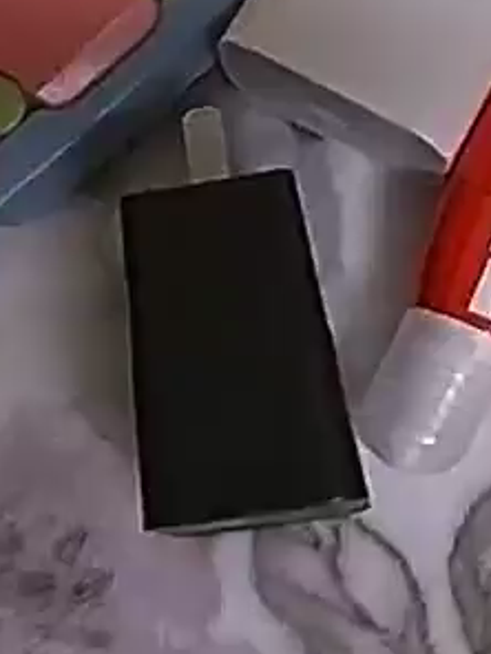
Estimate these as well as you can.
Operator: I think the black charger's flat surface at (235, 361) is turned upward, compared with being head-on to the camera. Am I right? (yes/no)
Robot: yes
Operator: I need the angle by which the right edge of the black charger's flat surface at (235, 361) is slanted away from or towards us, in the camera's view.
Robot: 7 degrees towards us
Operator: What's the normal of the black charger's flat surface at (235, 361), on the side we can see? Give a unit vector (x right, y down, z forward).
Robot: (-0.11, -0.21, -0.97)
